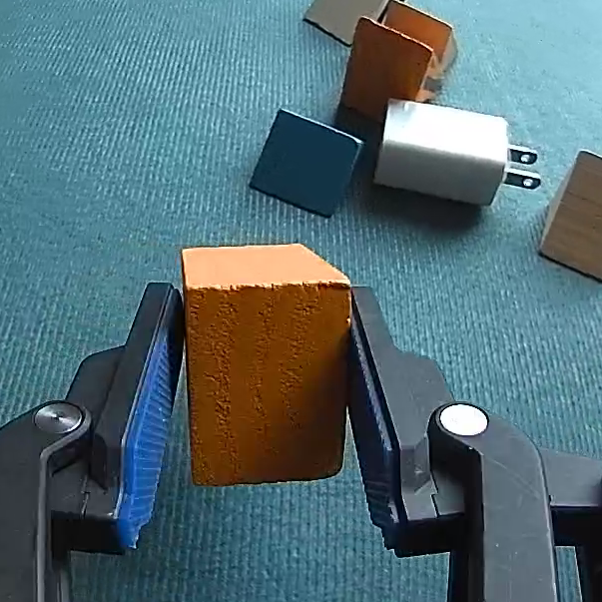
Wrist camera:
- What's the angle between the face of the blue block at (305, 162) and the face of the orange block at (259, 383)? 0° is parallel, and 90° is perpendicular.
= 19°.
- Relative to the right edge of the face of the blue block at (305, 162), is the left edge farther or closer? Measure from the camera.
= Farther.
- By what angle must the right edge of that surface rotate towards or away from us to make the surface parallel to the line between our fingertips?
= Turn it away from us by 14°.
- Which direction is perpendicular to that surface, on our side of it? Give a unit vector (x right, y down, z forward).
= [-0.15, 0.20, -0.97]
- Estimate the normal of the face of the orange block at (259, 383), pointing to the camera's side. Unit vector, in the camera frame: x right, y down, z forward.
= [0.17, 0.25, -0.95]
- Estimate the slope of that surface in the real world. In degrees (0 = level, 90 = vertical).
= 45°.
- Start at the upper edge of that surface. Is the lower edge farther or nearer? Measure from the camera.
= Farther.
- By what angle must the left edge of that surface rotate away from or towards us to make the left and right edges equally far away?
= Turn it away from us by 7°.
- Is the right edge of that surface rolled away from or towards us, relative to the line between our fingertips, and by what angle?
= Away from us by 5°.
